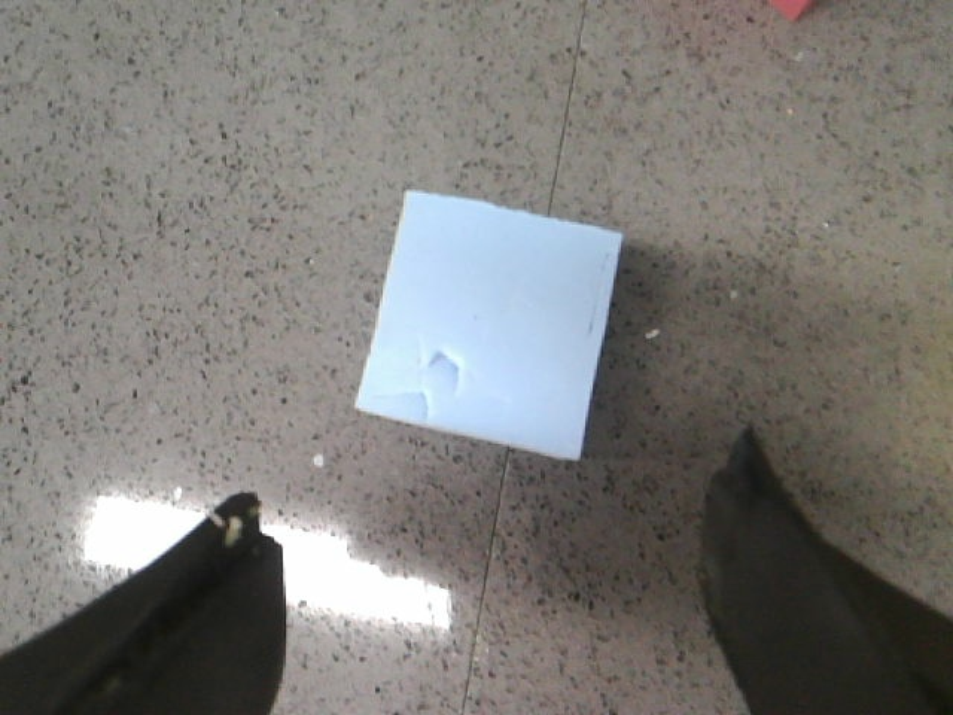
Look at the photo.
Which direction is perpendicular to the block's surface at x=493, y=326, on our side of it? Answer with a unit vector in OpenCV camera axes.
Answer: [0.00, -0.15, -0.99]
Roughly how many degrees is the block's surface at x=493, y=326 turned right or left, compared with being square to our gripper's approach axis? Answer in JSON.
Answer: {"direction": "right", "degrees": 1}
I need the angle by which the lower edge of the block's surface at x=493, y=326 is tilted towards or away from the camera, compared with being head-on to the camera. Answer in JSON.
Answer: {"direction": "towards", "degrees": 11}
